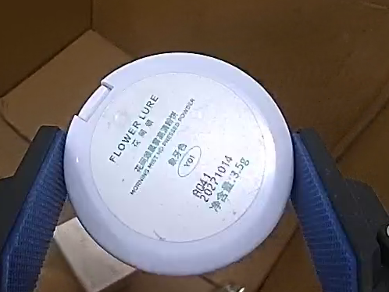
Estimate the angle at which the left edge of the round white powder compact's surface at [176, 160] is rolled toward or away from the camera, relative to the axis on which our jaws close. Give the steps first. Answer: Normal (right, down, forward): [0.01, -0.24, -0.97]
Line between the fingertips: [1.00, 0.00, 0.05]
Result: 2 deg away from the camera
